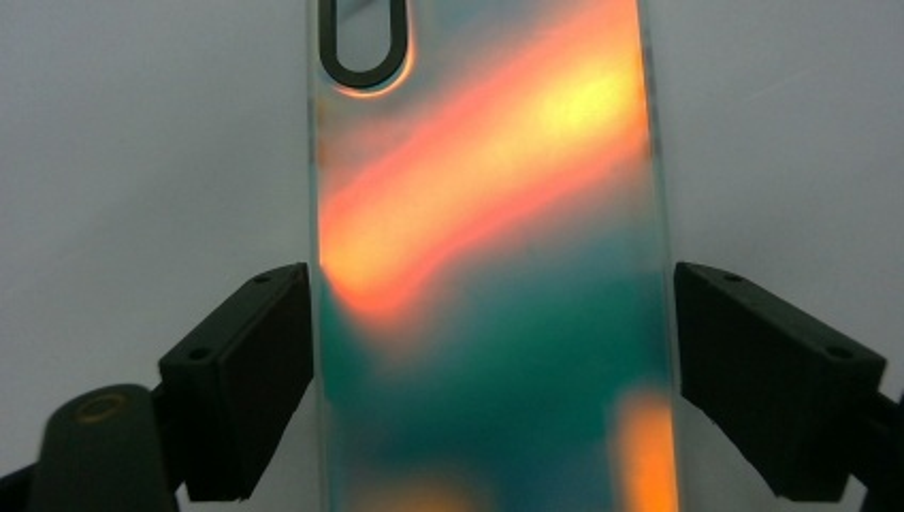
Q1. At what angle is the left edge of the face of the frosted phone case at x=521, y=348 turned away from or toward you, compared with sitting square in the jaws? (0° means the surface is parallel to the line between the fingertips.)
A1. 2° away from me

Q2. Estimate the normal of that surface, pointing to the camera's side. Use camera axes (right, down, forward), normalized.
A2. x=-0.03, y=-0.03, z=-1.00

